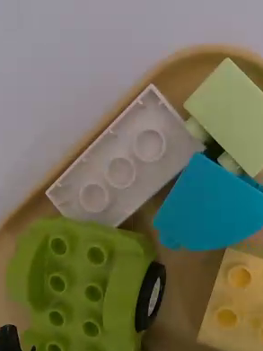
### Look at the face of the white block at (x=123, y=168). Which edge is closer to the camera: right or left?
Right.

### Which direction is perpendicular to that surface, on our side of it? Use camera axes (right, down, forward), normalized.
[-0.37, 0.05, -0.93]

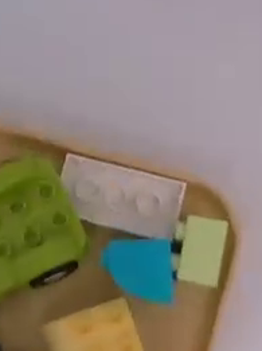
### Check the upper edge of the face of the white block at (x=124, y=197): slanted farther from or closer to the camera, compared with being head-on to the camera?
Farther.

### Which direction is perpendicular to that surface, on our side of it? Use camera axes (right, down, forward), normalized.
[-0.06, -0.24, -0.97]

